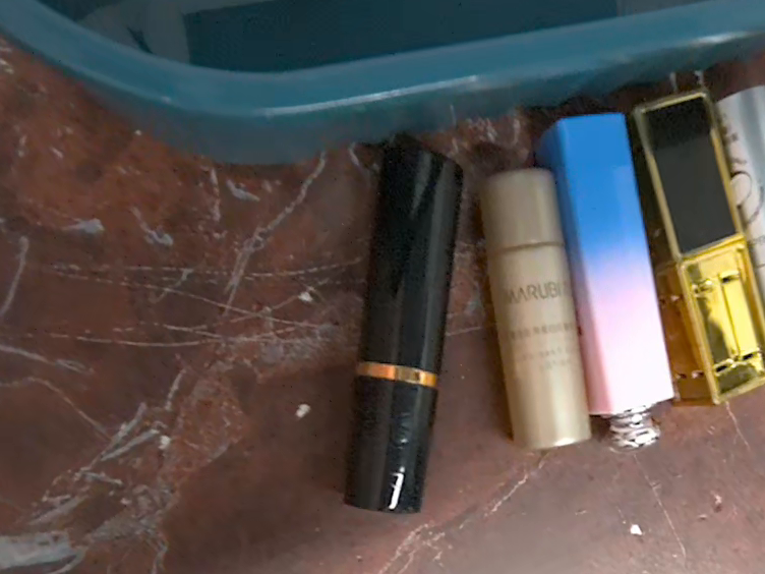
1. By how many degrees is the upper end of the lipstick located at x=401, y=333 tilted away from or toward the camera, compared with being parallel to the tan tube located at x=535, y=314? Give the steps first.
Ends: upper x=422, y=142; lower x=381, y=510
Axis, lower to upper (right, down, forward): (0.15, -0.96, 0.23)
Other ends: upper x=515, y=171; lower x=554, y=447
Other axis, lower to upper: (-0.14, -0.98, 0.14)
Result: Away by 5 degrees.
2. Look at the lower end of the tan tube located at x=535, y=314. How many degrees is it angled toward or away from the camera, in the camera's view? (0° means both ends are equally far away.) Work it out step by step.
Ends: lower x=554, y=447; upper x=515, y=171
Axis, upper to lower (right, down, forward): (0.14, 0.98, -0.14)
Result: Toward by 5 degrees.
